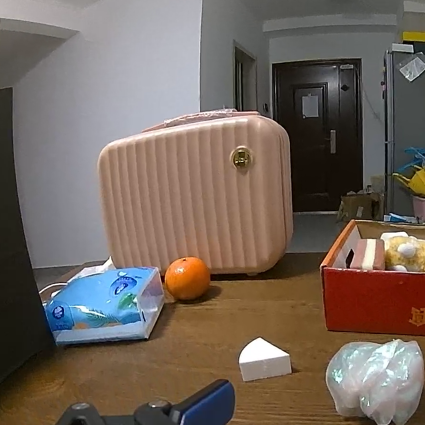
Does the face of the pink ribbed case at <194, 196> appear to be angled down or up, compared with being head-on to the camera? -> down
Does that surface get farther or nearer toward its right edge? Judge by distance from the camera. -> nearer
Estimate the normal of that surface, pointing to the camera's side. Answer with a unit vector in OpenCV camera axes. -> (-0.34, 0.19, -0.92)
